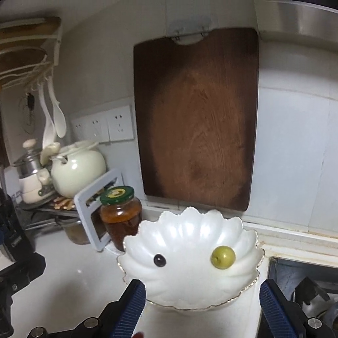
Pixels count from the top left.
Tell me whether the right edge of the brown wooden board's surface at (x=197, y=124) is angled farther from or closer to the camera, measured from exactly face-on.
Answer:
Closer
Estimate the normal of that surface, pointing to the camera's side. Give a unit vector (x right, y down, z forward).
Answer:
[-0.48, 0.31, -0.82]
